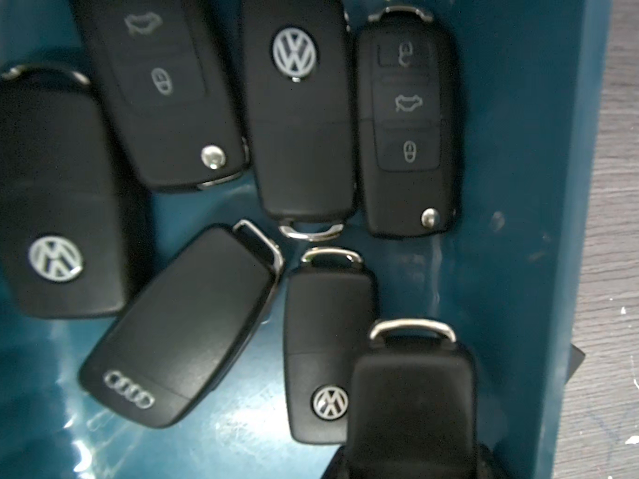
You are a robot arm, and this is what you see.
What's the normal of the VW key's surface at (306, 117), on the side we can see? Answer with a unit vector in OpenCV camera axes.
[-0.14, 0.09, -0.99]
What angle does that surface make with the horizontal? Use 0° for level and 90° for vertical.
1 degree
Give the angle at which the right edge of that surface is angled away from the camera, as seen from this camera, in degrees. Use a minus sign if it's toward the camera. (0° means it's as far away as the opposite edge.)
-9
